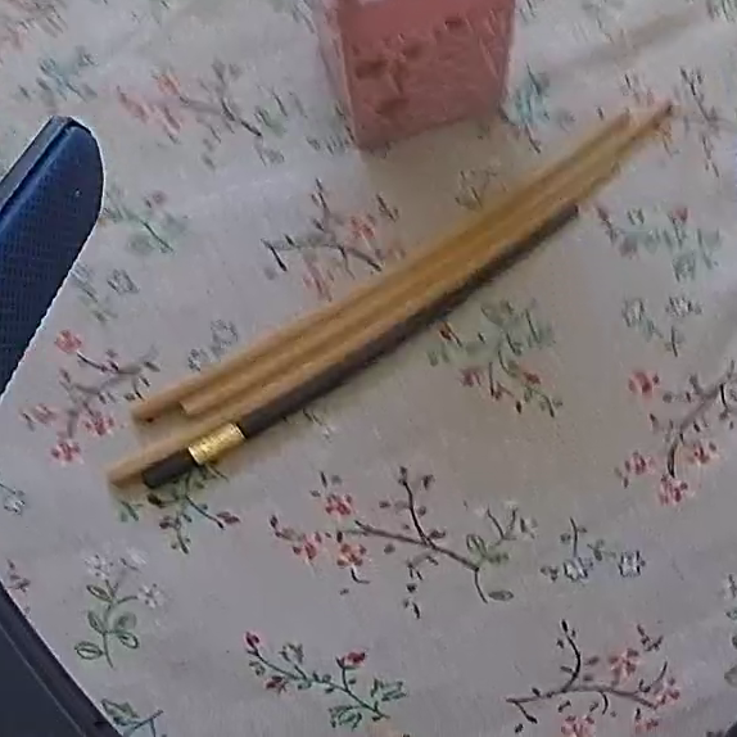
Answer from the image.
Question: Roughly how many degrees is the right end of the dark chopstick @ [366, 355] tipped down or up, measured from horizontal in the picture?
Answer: up by 33 deg

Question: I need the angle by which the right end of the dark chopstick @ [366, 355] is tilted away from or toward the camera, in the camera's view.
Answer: away by 9 deg

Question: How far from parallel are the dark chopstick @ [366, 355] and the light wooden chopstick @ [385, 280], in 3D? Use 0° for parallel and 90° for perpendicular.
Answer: 3 deg

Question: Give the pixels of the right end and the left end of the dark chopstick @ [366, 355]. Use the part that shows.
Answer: [579, 204] and [141, 484]

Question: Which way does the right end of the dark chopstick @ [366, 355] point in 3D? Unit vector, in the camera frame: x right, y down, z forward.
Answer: x=0.81, y=-0.57, z=0.13

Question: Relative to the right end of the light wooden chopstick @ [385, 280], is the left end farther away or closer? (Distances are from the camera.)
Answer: closer

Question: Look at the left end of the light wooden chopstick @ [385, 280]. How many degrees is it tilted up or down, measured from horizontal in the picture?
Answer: down by 31 deg

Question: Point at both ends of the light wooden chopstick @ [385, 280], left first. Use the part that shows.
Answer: [131, 416] and [627, 119]

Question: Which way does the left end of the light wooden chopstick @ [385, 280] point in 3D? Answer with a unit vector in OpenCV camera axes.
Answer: x=-0.84, y=0.54, z=-0.09

